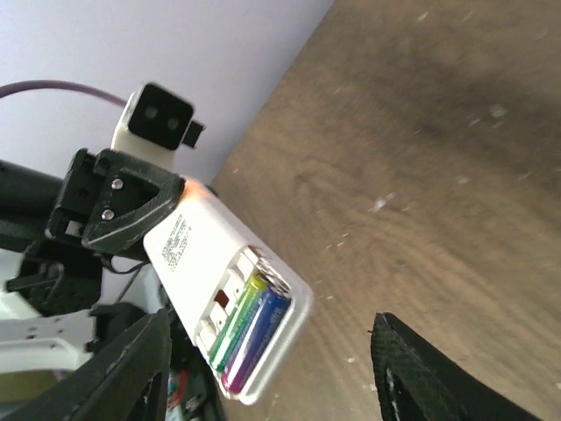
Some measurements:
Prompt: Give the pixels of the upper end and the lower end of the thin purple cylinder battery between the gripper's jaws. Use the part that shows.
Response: (282,289) and (227,390)

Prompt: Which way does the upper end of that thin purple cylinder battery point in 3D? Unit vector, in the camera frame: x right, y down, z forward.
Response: (0.45, -0.88, -0.15)

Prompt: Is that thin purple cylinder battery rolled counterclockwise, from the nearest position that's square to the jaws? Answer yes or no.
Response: no

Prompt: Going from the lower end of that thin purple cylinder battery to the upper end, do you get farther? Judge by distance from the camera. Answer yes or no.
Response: no

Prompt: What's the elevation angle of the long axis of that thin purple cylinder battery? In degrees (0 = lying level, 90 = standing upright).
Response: 4 degrees

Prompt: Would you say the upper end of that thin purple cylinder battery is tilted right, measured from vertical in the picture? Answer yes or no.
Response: yes

